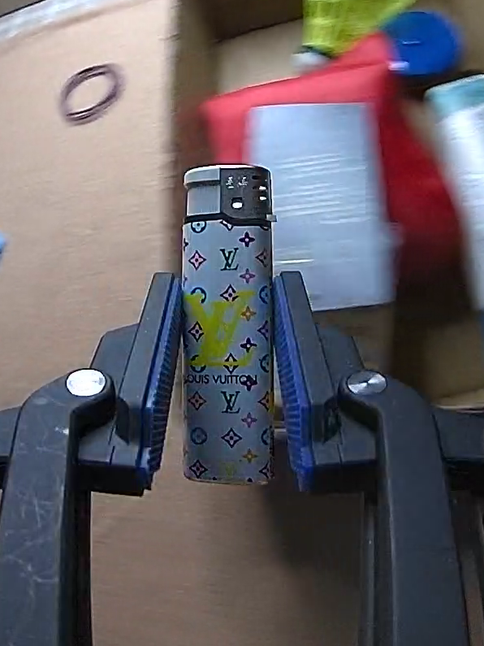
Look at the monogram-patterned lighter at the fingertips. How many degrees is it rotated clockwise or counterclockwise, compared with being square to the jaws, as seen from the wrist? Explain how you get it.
Ends: upper 227,165; lower 230,485
Axis, lower to upper (right, down, forward): (-0.01, -1.00, -0.03)
Fingers: (-0.03, -0.55, 0.83)
Result: counterclockwise by 1 deg
